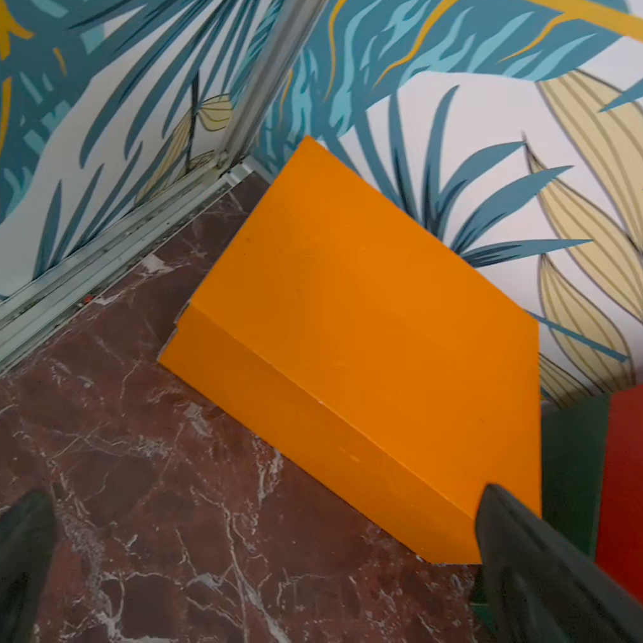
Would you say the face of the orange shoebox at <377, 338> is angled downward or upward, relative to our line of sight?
Upward
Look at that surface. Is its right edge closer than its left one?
No
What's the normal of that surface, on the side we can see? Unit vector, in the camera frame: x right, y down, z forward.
[0.53, -0.40, -0.75]
